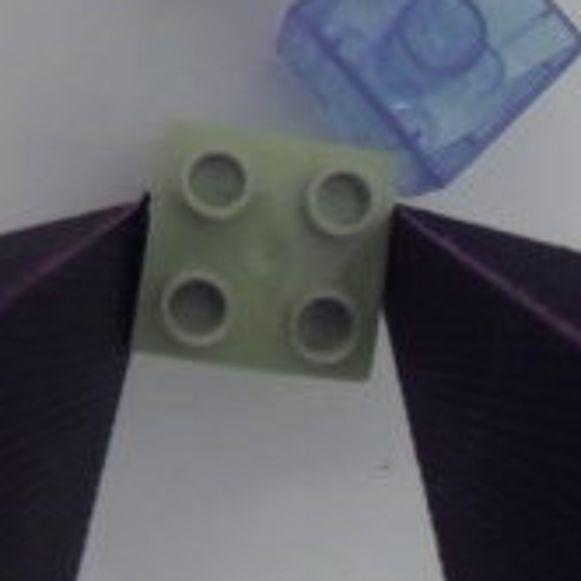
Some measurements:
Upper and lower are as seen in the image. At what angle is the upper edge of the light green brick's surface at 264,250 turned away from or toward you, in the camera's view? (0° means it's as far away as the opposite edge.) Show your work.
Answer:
Normal (right, down, forward): (0.04, 0.16, -0.99)
Result: Toward by 7°
